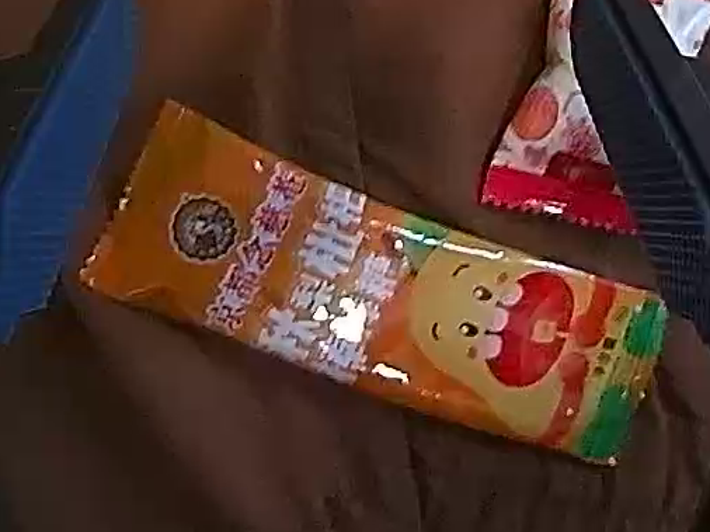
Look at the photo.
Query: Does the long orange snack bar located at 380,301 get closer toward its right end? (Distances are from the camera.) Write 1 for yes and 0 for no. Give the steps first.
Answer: Ends: right 651,387; left 121,181
Axis, left to right (right, down, forward): (0.88, 0.39, 0.26)
Result: 0
